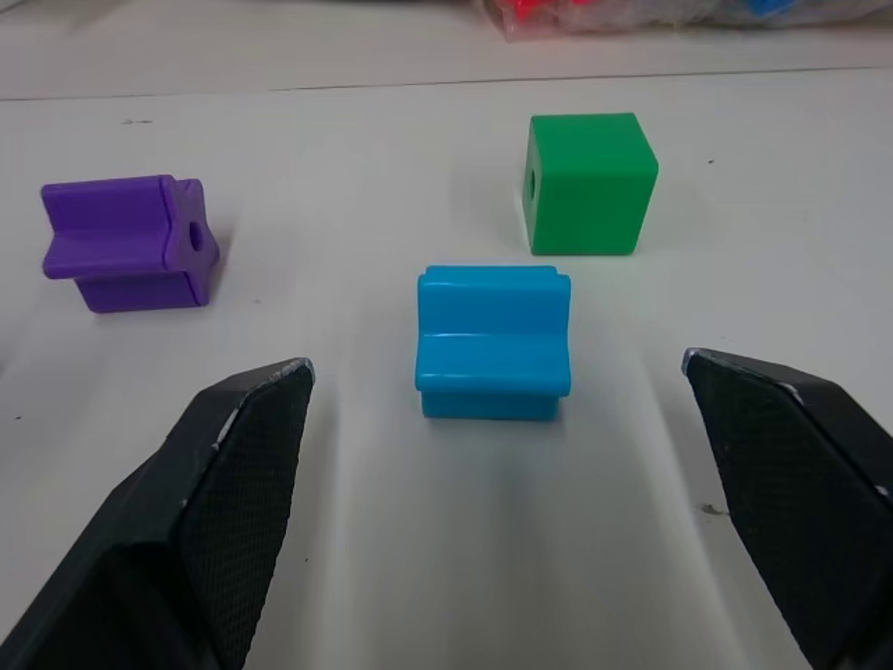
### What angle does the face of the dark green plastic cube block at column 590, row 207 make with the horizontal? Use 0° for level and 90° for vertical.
89 degrees

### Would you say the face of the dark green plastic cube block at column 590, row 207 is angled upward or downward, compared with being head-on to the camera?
downward

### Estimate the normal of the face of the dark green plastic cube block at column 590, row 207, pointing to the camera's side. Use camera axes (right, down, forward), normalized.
x=-0.01, y=0.73, z=-0.68

